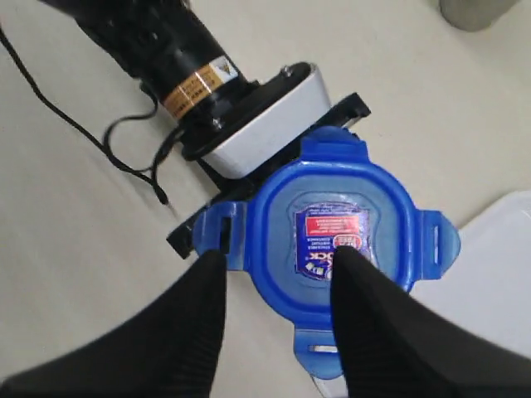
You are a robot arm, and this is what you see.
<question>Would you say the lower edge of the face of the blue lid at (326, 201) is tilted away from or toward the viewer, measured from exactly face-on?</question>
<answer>toward</answer>
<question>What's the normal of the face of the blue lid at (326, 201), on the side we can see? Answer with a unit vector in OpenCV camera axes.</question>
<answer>(-0.08, -0.15, -0.99)</answer>
